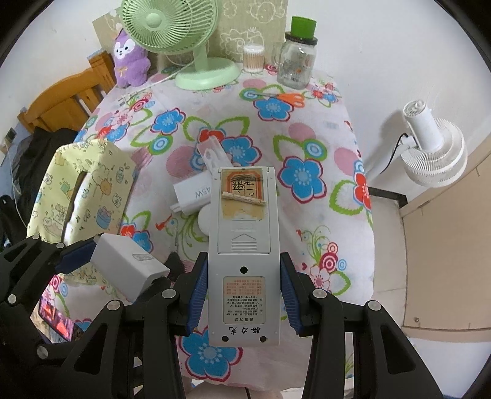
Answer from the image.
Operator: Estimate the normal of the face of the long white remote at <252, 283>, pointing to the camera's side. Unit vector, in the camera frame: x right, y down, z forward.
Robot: (-0.04, -0.34, -0.94)
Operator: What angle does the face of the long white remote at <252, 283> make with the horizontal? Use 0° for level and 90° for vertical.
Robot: 5°
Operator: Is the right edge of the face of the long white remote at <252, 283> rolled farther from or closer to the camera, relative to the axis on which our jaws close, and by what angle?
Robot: Closer to the camera by 3°
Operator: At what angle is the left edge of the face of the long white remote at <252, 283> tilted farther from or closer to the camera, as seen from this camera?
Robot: 0°
